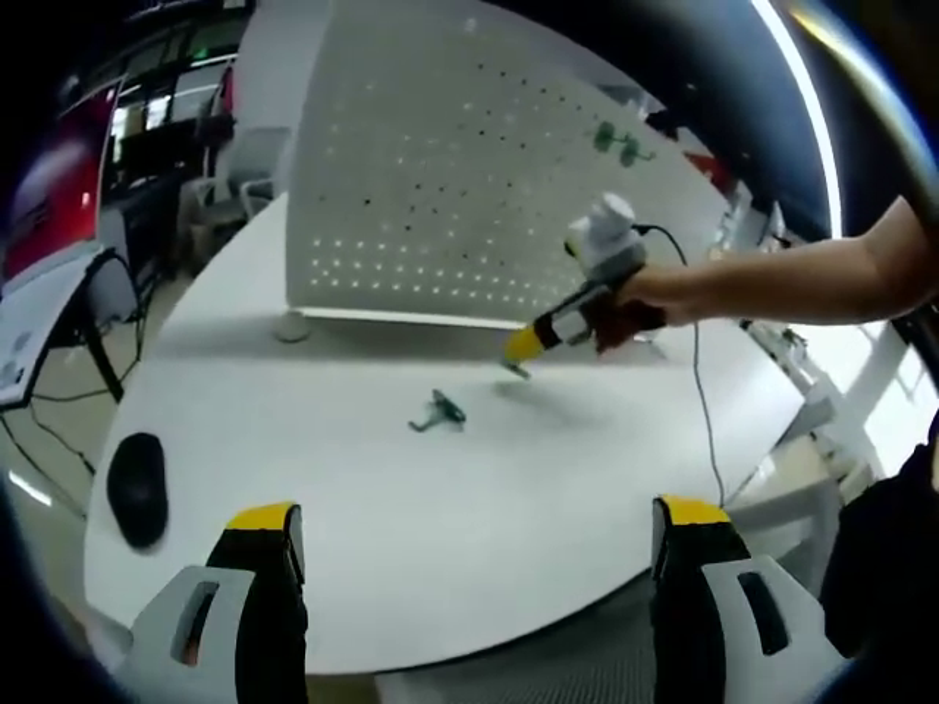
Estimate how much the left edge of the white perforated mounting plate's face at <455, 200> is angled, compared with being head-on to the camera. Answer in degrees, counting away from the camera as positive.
-14
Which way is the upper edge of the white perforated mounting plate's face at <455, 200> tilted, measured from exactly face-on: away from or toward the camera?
Toward.
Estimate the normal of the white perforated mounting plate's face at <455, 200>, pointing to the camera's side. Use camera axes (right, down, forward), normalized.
(0.28, 0.64, -0.71)
